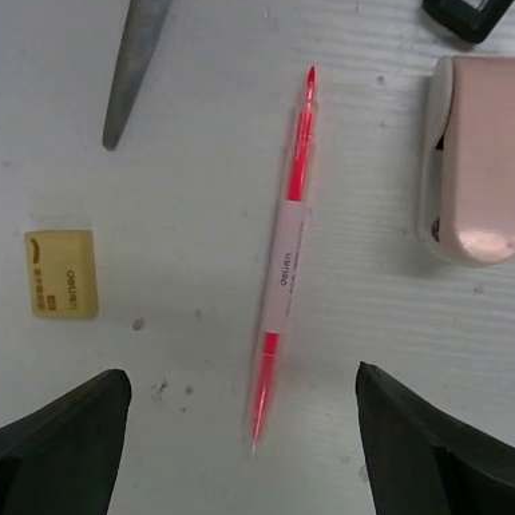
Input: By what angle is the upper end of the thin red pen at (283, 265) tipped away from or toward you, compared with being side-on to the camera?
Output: 11 degrees toward.
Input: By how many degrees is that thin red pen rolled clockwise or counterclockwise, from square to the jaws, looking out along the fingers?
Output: 11 degrees CW.
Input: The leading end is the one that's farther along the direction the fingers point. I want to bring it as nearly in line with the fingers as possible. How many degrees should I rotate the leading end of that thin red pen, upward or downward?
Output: Turn it 55 degrees down.
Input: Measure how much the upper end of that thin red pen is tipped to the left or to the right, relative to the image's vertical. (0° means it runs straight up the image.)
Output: 9 degrees right.
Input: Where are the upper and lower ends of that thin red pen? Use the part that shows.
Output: (315, 67) and (253, 452)
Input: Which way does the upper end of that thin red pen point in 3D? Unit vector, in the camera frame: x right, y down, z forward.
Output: [0.15, -0.98, -0.16]
